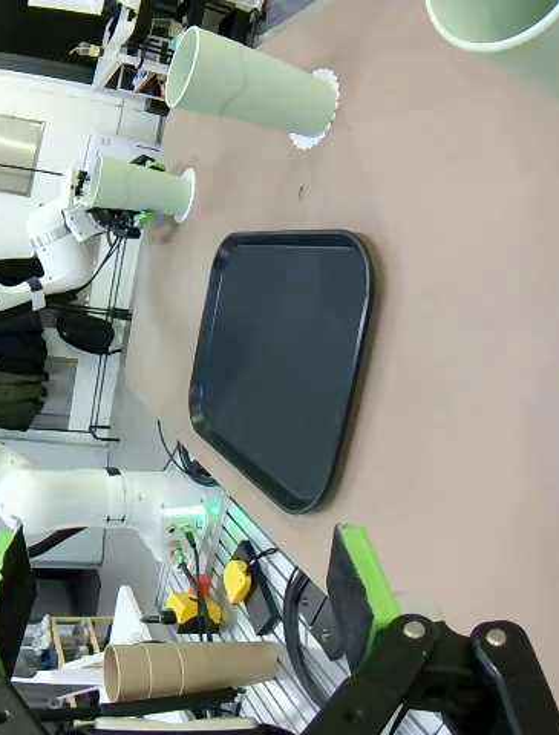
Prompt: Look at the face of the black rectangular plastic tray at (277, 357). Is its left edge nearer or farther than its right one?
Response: Farther

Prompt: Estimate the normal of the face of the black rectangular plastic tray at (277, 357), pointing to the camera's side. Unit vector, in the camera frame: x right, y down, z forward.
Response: [-0.85, -0.11, -0.51]

